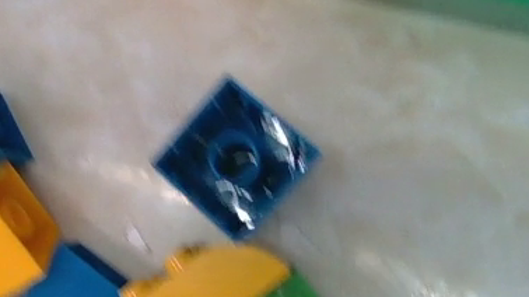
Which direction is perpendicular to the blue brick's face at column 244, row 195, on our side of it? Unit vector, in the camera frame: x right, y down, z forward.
(-0.03, -0.09, -1.00)
